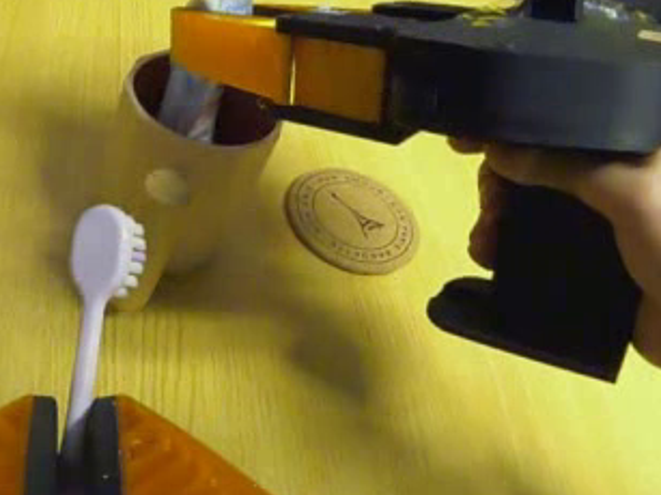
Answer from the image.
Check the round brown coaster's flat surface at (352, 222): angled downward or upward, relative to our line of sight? Upward
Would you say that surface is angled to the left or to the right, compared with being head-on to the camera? To the right
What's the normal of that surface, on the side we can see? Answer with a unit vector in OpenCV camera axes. x=0.44, y=-0.57, z=-0.70
